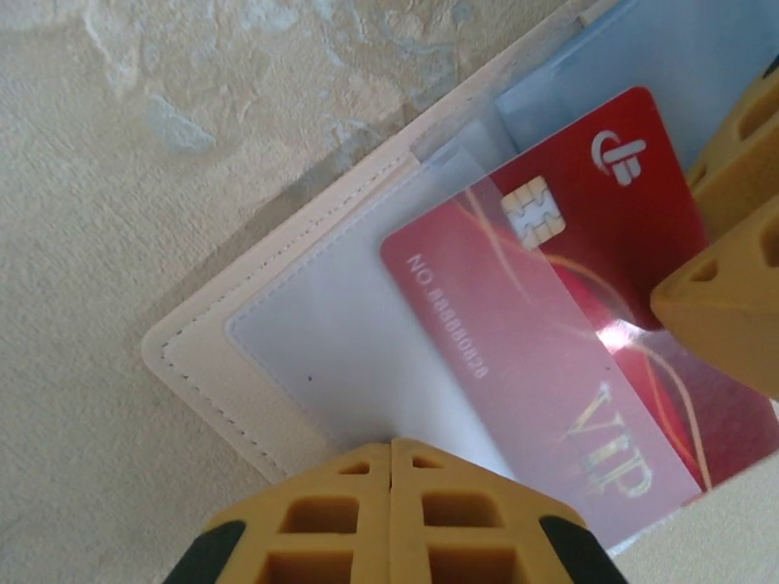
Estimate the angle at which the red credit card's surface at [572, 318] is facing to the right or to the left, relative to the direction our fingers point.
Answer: right by 3 deg
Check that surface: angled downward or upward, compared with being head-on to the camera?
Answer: down
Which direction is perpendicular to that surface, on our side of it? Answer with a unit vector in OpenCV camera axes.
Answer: [0.06, 0.27, -0.96]
